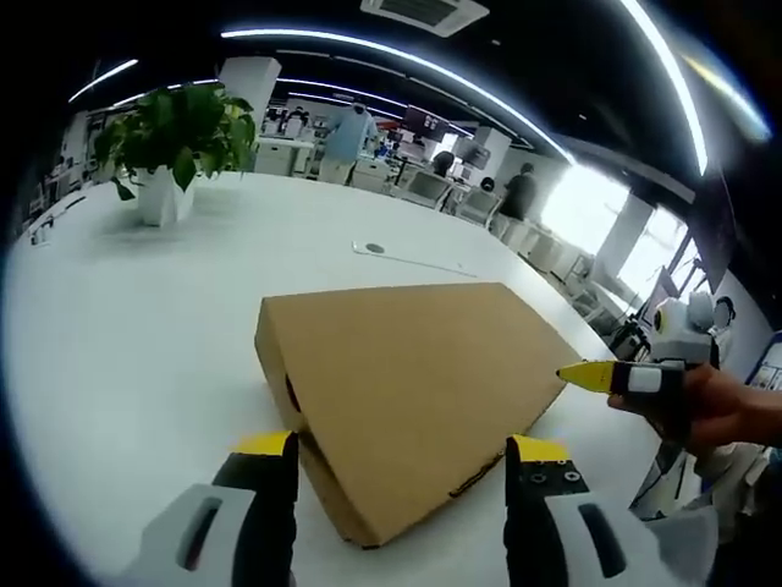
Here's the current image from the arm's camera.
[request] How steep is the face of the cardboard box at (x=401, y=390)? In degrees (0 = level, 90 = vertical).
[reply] 2°
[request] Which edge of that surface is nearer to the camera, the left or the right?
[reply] the left edge
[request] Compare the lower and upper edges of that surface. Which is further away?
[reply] the upper edge
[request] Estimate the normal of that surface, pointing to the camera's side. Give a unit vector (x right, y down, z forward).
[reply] (0.33, -0.78, -0.53)
